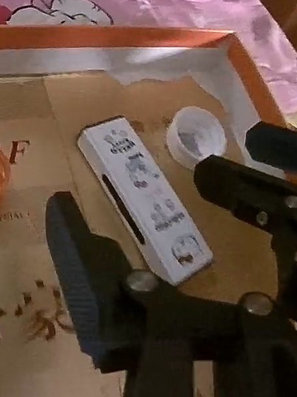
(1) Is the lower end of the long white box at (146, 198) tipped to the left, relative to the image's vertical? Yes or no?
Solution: no
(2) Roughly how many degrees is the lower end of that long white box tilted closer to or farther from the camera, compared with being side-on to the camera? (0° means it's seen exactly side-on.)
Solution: 10 degrees closer
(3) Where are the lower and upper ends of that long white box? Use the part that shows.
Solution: (193, 277) and (95, 120)
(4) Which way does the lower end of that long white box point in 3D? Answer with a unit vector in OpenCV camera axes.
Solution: [0.54, 0.83, -0.17]
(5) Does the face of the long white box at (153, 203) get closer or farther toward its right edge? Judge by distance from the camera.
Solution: farther
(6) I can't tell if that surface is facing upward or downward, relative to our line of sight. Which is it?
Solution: up
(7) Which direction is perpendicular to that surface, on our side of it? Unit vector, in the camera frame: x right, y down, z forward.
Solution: [0.44, -0.44, -0.78]
